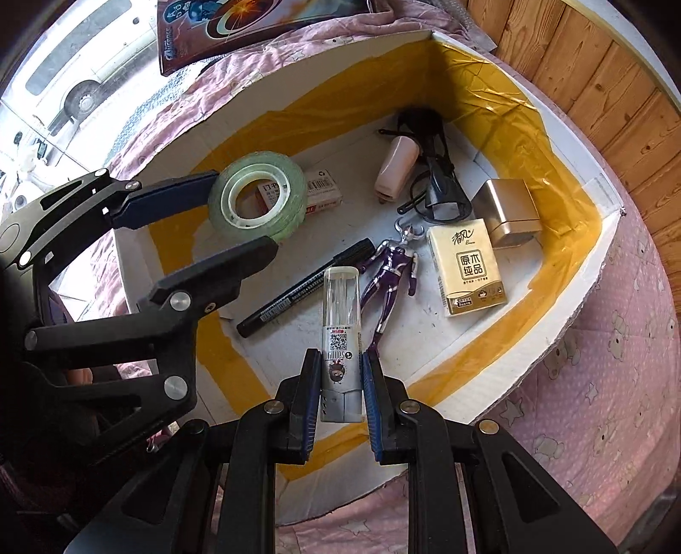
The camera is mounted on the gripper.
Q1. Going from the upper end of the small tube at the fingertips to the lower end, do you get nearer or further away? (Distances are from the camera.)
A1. nearer

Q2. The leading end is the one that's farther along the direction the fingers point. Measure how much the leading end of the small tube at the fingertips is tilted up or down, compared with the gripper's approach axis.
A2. 46 degrees up

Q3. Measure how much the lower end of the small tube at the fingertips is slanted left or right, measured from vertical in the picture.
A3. 0 degrees

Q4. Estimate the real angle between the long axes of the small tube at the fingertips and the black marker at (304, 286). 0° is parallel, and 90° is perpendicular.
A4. 57 degrees

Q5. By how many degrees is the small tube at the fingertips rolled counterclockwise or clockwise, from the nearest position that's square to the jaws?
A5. 0 degrees

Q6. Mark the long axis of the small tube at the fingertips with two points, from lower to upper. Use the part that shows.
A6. (341, 422) and (342, 266)

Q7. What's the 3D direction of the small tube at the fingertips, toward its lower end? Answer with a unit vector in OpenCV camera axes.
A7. x=-0.01, y=0.85, z=-0.53

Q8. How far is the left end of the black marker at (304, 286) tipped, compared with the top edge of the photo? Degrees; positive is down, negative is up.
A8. 36

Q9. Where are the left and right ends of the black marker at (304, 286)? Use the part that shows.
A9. (239, 334) and (370, 240)

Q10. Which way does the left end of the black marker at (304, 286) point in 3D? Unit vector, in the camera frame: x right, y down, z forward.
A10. x=-0.81, y=0.58, z=-0.09

